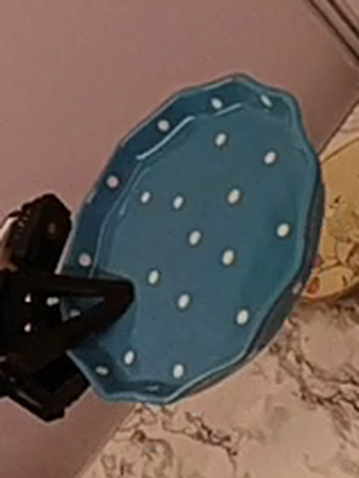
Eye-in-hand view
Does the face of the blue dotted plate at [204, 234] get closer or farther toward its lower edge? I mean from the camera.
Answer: closer
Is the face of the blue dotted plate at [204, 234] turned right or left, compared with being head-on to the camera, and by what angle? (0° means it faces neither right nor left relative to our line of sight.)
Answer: left by 45°
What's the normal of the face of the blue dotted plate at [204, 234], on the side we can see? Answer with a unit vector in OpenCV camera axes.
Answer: (-0.68, -0.36, -0.64)
